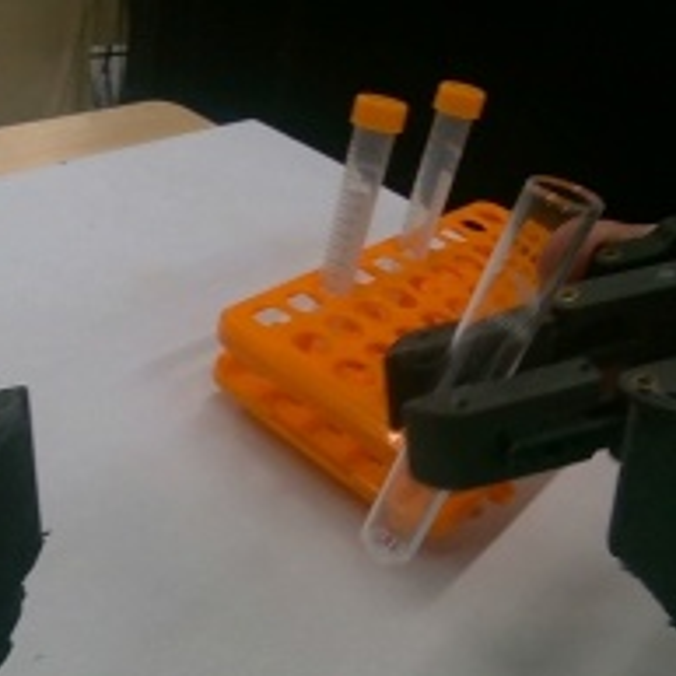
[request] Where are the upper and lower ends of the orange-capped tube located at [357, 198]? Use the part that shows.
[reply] [384, 96] and [332, 292]
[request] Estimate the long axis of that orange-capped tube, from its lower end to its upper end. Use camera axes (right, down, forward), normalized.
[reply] x=0.24, y=-0.89, z=-0.39
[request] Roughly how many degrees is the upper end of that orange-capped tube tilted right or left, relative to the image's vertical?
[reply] Right by 15°
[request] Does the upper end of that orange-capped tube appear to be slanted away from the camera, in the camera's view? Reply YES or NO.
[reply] NO
